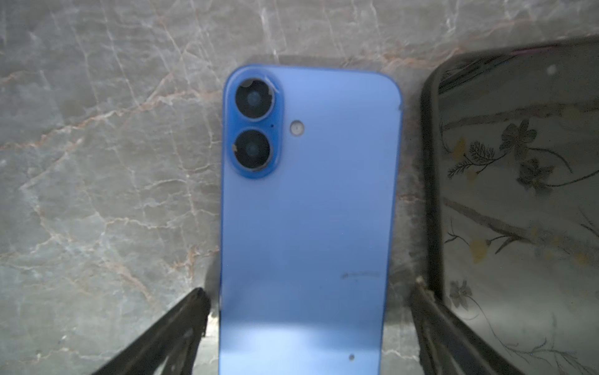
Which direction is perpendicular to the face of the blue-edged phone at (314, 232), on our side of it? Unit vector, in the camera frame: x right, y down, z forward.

[-0.02, 0.13, -0.99]

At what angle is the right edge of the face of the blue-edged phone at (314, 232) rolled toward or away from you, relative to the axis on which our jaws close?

0°

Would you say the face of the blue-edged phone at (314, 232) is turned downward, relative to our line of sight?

Yes

